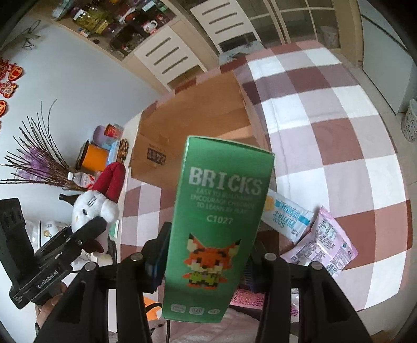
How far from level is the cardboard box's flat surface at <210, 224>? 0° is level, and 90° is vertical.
43 degrees
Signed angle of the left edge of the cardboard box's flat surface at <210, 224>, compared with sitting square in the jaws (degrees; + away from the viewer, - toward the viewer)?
-3
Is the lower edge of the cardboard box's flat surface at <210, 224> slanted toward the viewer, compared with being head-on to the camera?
no
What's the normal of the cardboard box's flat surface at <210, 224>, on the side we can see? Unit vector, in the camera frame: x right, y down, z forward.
x=0.08, y=0.09, z=-0.99
